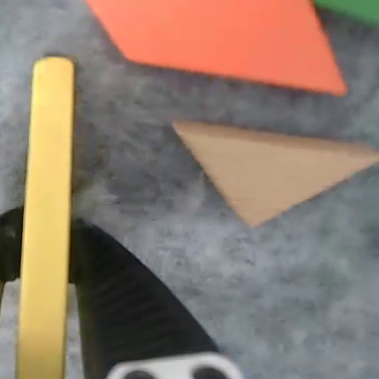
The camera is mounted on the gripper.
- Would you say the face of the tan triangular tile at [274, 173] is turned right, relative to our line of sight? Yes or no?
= Yes
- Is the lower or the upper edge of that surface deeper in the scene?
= Lower
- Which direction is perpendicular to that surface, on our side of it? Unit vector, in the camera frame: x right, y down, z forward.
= x=0.18, y=0.52, z=-0.83
